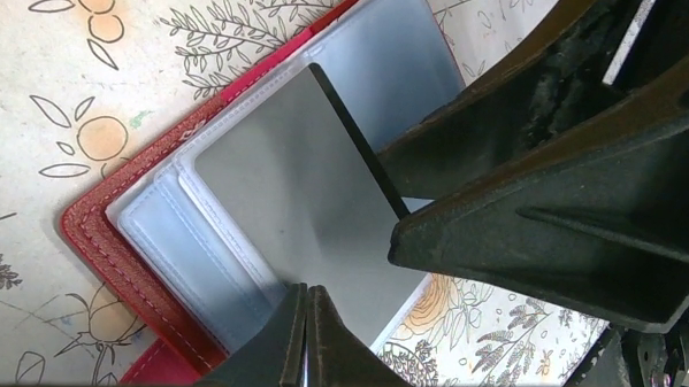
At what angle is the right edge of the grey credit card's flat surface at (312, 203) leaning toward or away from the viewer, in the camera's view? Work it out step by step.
Normal (right, down, forward): [0.61, -0.07, -0.79]
Result: 34° away
